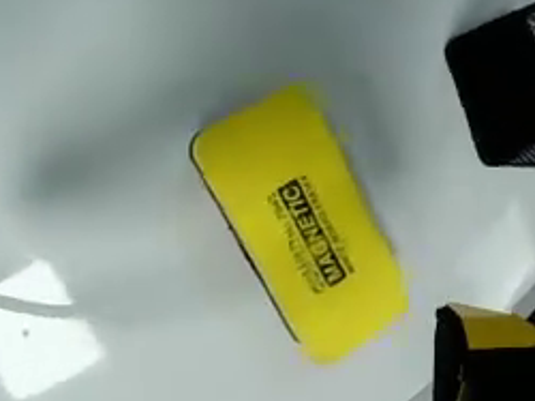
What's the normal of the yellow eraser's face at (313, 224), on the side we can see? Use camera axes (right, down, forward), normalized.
(0.27, 0.06, -0.96)
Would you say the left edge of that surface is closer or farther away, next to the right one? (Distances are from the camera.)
Closer.
